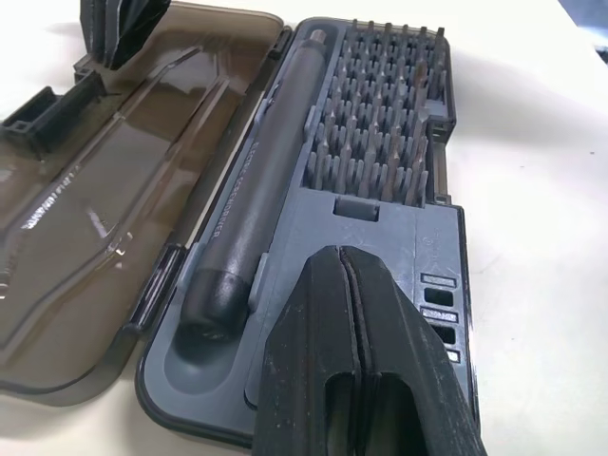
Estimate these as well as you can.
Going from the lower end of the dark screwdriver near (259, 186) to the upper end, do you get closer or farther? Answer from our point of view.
Farther.
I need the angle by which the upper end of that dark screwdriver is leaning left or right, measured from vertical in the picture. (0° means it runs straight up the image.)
Right by 21 deg.
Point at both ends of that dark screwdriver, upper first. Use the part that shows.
(319, 29) and (203, 336)
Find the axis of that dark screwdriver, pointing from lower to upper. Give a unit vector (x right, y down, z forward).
[0.19, -0.77, 0.61]
